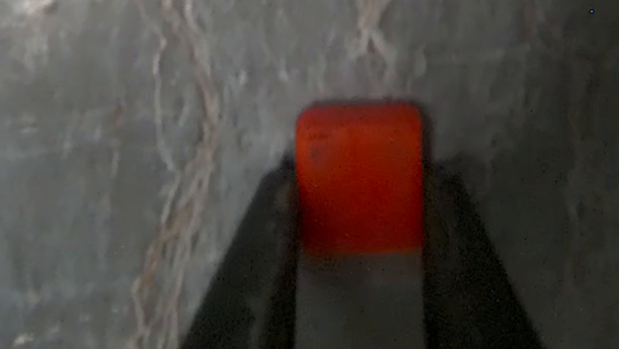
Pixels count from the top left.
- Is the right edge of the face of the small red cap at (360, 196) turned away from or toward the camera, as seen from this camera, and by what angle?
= 1 degree toward
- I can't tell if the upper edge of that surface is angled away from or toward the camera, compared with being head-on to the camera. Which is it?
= toward
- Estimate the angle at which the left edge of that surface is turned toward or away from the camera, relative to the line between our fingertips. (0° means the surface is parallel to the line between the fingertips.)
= 1 degree toward
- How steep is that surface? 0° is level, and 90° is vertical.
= 4 degrees
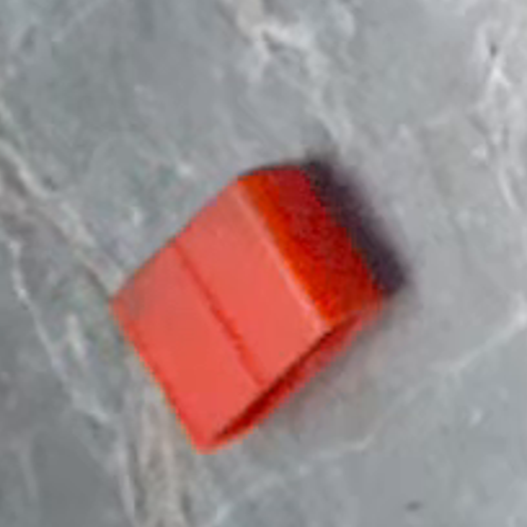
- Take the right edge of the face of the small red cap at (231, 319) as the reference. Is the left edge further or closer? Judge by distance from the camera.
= further
